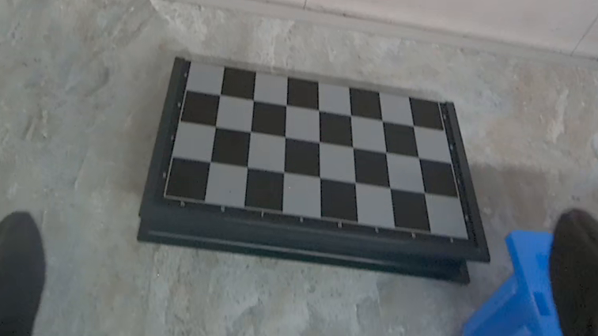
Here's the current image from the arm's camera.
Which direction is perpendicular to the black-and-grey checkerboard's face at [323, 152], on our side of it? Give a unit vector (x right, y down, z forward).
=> x=0.19, y=-0.49, z=-0.85
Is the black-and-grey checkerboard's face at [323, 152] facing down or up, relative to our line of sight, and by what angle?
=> up by 32 deg
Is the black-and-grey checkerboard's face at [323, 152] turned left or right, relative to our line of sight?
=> right
